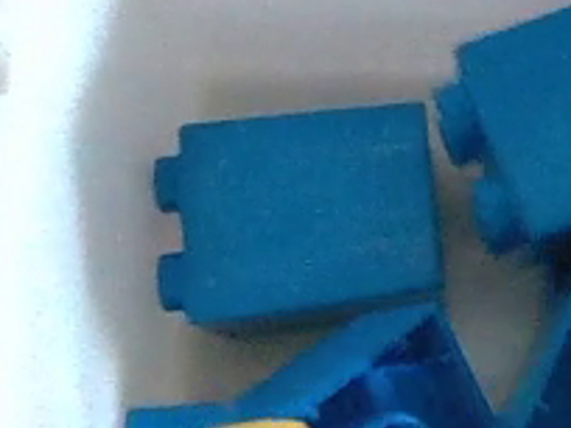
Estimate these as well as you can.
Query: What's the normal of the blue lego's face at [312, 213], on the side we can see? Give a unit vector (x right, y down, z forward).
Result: [-0.14, -0.19, -0.97]
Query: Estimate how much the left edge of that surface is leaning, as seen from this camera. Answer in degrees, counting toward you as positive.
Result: -7
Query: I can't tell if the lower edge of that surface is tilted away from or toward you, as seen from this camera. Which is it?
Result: toward me
